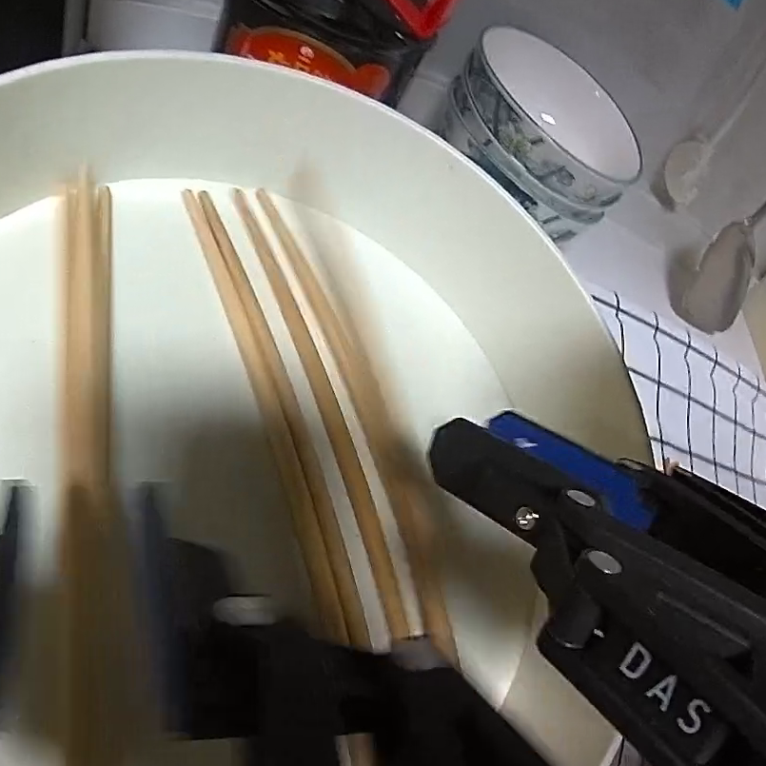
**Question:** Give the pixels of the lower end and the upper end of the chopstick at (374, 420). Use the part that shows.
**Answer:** (455, 663) and (261, 188)

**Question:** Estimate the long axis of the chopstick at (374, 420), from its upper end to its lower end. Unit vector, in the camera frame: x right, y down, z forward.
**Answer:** x=0.41, y=0.88, z=-0.22

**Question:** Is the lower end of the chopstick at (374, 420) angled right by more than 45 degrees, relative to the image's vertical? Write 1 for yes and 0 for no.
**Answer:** 0

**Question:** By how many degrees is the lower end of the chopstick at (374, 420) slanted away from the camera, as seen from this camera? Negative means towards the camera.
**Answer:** -12

